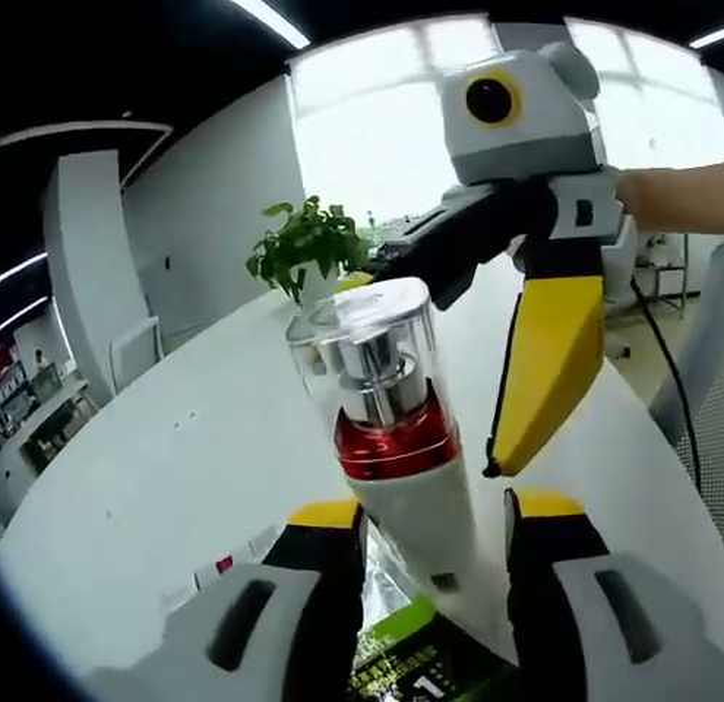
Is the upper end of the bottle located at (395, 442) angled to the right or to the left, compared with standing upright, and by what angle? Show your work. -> Ends: upper (347, 290); lower (453, 588)
Axis, lower to upper (right, down, forward): [-0.29, -0.92, -0.28]
Up: [-0.27, -0.89, -0.37]
Result: 0 degrees
